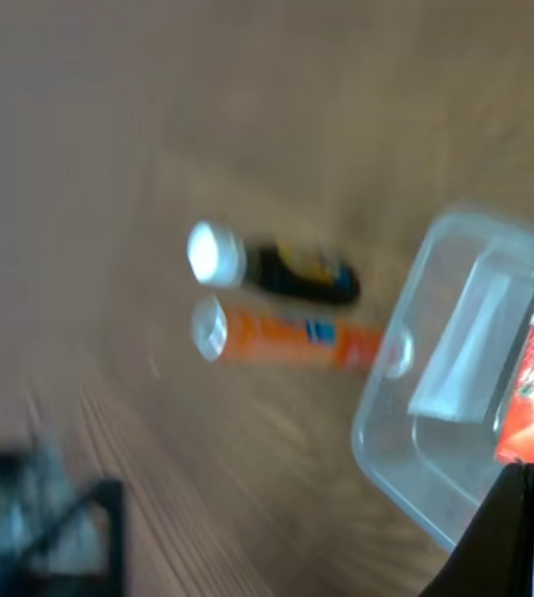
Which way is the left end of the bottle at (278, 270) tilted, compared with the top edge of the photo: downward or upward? up
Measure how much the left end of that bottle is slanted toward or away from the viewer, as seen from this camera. toward by 24 deg
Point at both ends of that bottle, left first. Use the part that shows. (185, 253) and (360, 285)
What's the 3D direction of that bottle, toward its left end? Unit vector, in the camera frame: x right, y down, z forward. [-0.91, -0.14, -0.39]
